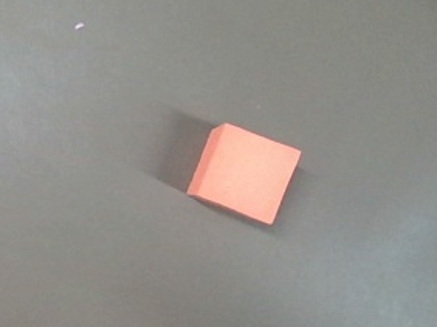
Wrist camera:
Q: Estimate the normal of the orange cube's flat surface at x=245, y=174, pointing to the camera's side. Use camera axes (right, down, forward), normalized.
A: x=0.18, y=-0.02, z=-0.98
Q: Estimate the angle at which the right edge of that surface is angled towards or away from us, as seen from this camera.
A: Away from us by 13 degrees
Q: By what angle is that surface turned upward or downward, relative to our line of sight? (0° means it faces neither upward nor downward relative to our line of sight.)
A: 0 degrees
